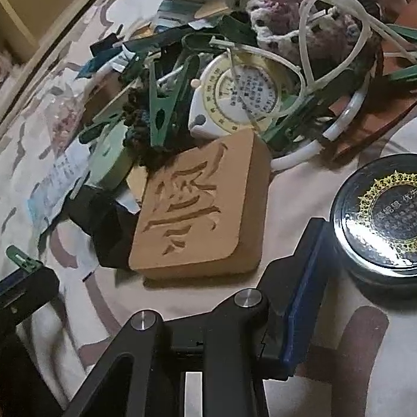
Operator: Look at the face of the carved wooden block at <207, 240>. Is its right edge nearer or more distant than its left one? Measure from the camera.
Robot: nearer
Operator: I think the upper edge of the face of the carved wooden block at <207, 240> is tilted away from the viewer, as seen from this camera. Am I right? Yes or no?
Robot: yes
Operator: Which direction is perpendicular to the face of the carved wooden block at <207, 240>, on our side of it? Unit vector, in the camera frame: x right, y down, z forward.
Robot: (-0.67, -0.44, -0.60)
